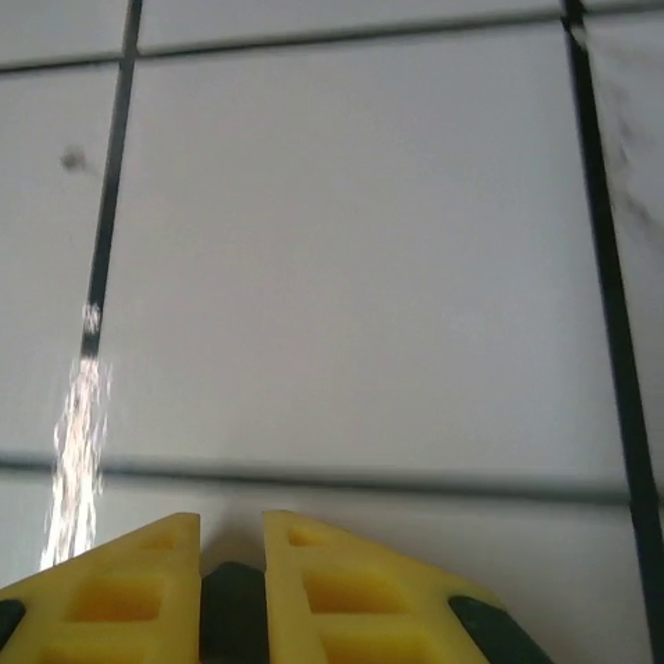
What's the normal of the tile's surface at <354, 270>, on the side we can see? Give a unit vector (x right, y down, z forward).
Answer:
x=0.01, y=-0.29, z=-0.96
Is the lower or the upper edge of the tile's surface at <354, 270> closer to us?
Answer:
Lower.
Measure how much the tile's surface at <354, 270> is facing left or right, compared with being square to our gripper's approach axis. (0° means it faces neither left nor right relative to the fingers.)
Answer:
Left by 13°.
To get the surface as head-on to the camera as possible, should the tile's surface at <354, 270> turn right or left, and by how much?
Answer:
Turn it left by 3°.
